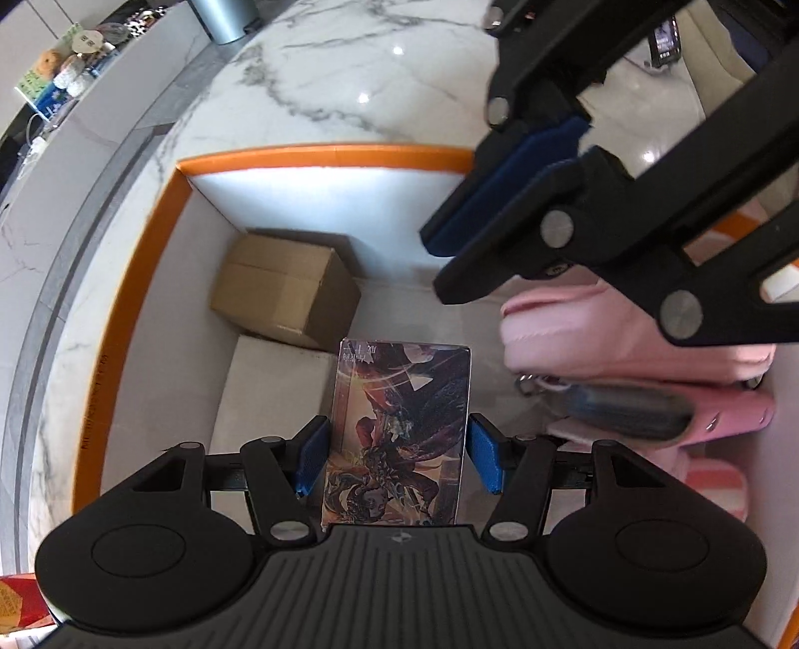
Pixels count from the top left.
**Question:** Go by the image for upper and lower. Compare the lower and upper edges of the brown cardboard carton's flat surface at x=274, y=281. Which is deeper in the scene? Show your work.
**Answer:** Normal (right, down, forward): [-0.13, -0.23, -0.97]
Result: Upper.

